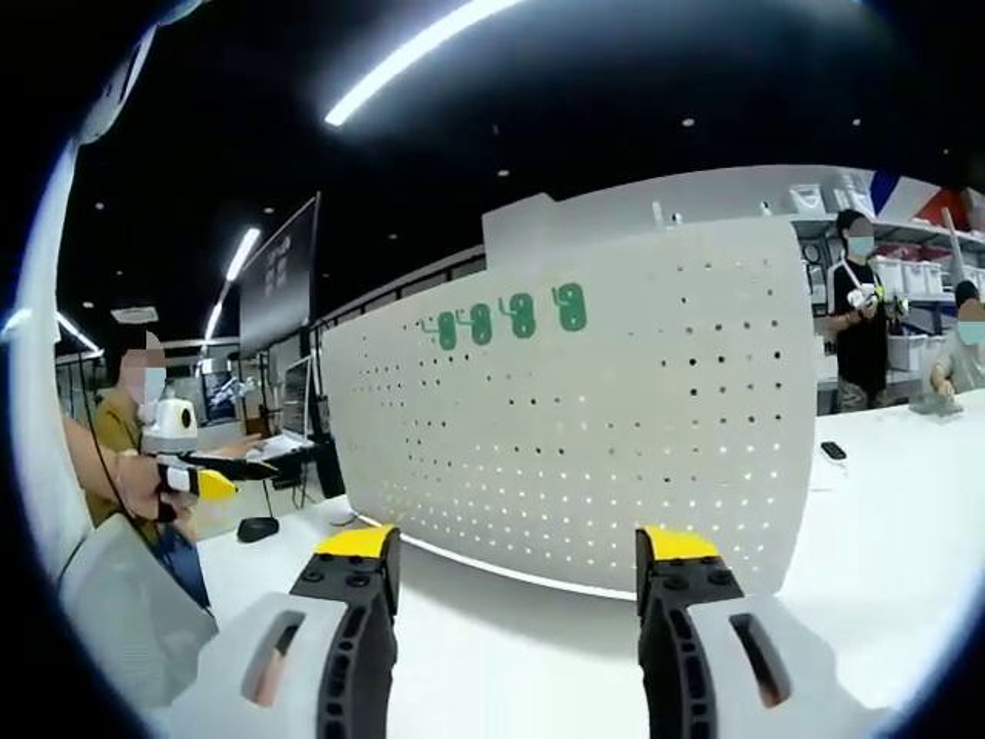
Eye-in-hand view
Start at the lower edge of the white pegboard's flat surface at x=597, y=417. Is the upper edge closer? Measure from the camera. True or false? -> true
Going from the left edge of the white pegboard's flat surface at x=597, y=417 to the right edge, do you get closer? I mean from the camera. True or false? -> true
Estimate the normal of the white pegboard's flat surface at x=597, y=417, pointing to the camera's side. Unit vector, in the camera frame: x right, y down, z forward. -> (-0.57, 0.08, -0.82)
